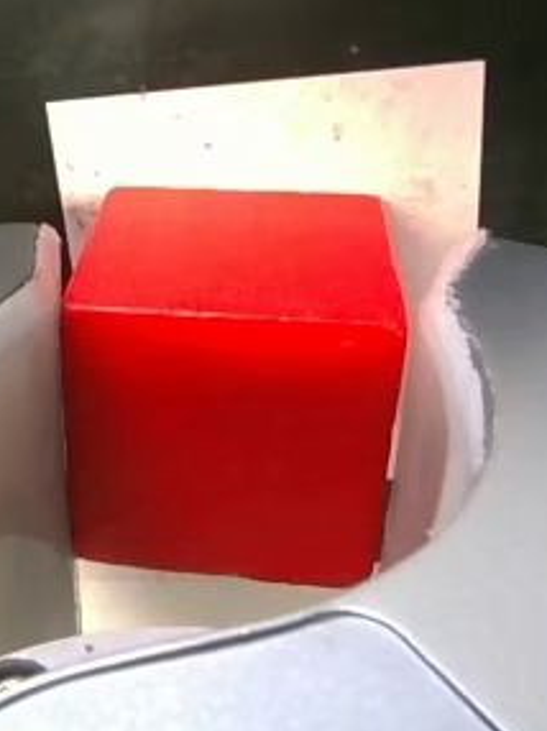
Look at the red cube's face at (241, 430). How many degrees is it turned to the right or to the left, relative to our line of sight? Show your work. Normal (right, down, forward): (-0.06, 0.44, -0.89)
Result: 6 degrees left.
